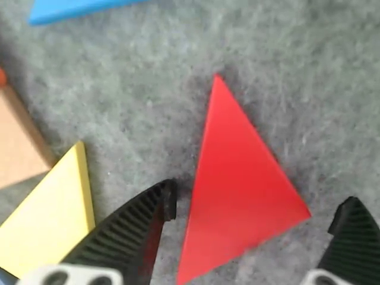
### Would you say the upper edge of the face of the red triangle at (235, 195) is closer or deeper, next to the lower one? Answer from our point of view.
closer

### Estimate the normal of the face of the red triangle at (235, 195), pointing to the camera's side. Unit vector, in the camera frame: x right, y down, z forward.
x=-0.04, y=0.36, z=-0.93

